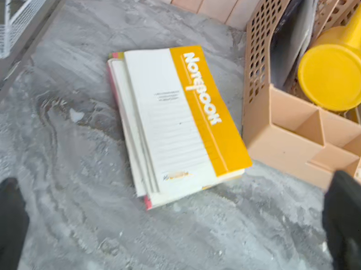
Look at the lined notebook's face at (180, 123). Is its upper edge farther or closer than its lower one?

farther

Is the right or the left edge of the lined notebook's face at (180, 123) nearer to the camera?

the left edge

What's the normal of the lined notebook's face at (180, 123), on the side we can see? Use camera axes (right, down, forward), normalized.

[0.30, -0.43, -0.85]

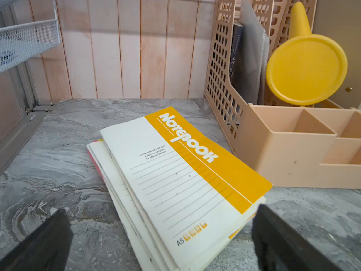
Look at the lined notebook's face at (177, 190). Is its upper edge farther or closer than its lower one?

farther

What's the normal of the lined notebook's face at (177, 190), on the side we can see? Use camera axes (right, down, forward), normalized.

[0.09, -0.77, -0.64]

